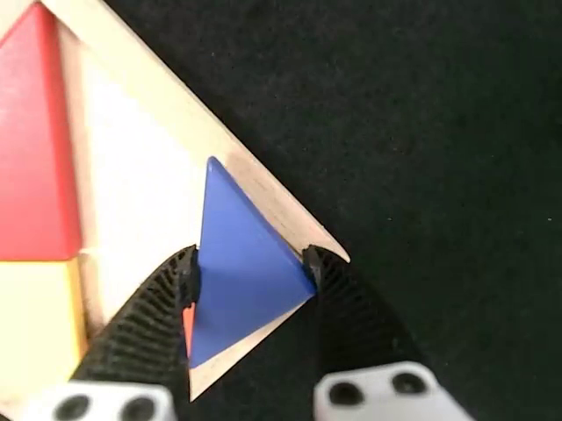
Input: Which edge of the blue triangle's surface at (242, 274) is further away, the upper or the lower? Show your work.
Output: Normal (right, down, forward): (-0.07, 0.25, -0.97)
Result: The lower edge.
